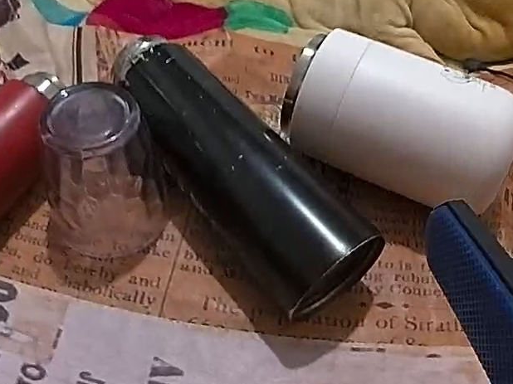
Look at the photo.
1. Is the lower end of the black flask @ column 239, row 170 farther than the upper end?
No.
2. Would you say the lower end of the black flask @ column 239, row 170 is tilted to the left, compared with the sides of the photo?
No.
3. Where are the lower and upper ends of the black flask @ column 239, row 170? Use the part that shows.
column 343, row 295 and column 136, row 43
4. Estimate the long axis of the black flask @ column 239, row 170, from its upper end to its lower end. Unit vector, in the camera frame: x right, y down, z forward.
(0.57, 0.69, -0.45)
